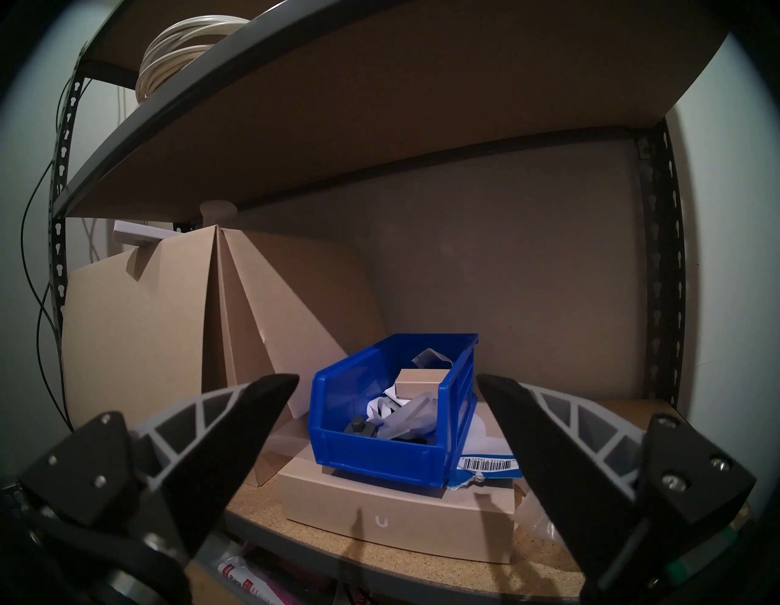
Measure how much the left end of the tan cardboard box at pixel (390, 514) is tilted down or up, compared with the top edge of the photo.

11° up

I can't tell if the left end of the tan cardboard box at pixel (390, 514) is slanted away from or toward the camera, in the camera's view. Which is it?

Away from the camera

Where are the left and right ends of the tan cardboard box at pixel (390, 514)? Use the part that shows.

(274, 485) and (513, 532)

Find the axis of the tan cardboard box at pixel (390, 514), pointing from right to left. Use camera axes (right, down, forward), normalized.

x=-0.94, y=0.04, z=0.34

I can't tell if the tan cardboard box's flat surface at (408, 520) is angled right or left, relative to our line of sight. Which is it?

Left

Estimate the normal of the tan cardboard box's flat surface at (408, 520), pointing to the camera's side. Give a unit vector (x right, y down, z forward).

x=-0.34, y=0.03, z=-0.94

